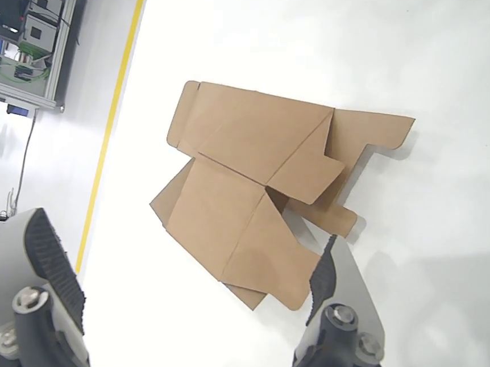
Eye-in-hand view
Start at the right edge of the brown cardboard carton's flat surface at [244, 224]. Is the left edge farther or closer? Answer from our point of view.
Farther.

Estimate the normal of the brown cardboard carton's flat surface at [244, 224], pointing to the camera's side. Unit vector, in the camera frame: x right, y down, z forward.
(-0.56, -0.19, -0.81)

